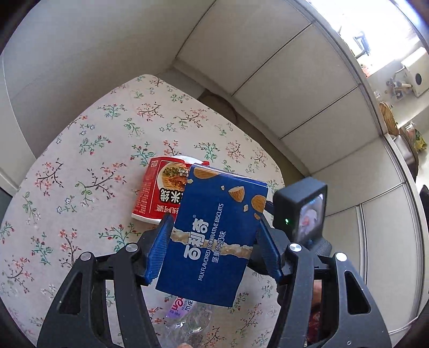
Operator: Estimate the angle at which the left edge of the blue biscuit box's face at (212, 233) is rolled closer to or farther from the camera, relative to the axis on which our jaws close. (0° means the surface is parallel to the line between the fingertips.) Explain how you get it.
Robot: Normal (right, down, forward): [0.01, -0.22, -0.98]
Line between the fingertips: [1.00, 0.01, 0.01]
Result: 0 degrees.
